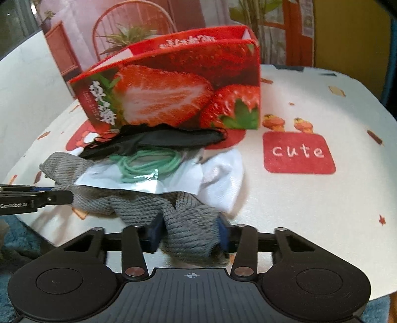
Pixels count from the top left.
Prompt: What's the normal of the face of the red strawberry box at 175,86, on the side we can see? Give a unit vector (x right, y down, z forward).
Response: [-0.21, 0.72, -0.66]

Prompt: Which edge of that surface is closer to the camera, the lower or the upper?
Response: The upper edge

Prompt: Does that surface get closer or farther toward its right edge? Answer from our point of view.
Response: Closer

